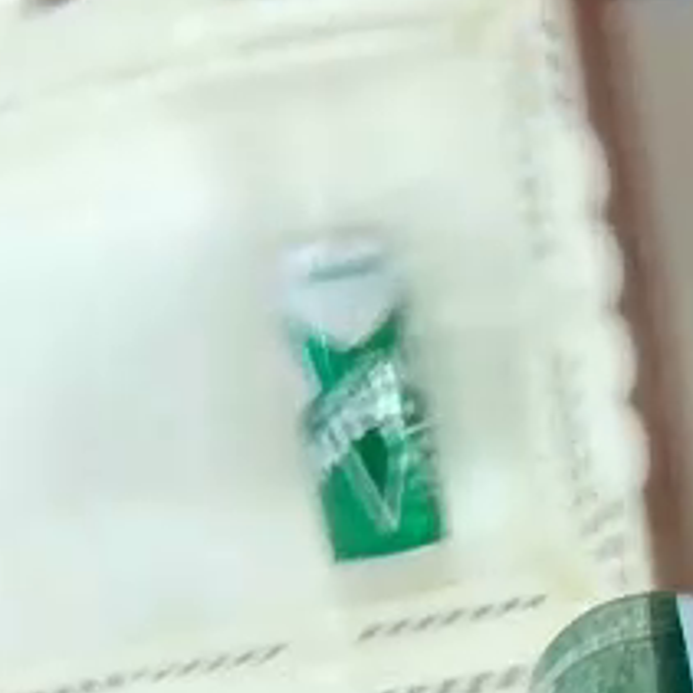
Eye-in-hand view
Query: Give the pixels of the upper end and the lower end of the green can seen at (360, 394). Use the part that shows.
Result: (329, 236) and (393, 552)
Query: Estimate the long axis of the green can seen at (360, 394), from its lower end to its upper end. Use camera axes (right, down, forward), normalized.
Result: x=-0.20, y=-0.98, z=-0.05
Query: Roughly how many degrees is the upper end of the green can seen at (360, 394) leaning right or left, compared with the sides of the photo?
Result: left by 11 degrees
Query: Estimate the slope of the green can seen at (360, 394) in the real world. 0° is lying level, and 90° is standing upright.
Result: 1 degree
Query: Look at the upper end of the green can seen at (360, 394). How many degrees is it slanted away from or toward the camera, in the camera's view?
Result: toward by 5 degrees
